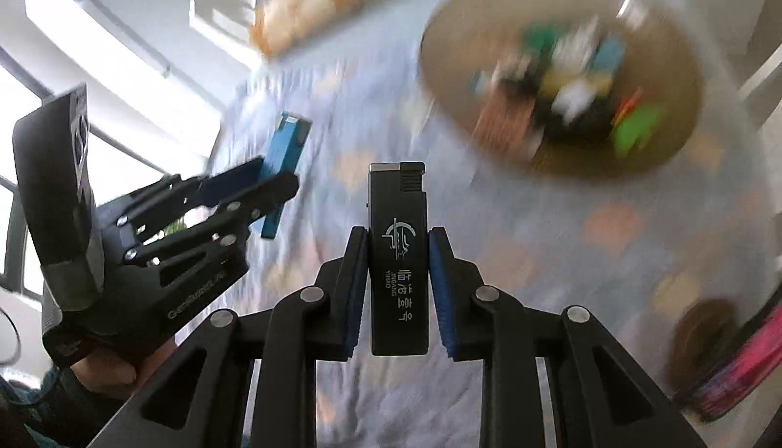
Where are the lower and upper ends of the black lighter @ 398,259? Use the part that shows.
401,356 and 394,162
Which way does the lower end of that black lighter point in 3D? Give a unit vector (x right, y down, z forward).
x=0.03, y=0.99, z=-0.10
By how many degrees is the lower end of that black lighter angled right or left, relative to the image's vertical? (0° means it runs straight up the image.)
2 degrees right
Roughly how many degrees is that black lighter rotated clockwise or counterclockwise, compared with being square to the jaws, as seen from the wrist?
3 degrees counterclockwise
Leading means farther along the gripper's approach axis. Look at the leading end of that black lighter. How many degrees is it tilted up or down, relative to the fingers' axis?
57 degrees up
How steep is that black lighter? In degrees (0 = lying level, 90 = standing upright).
9 degrees
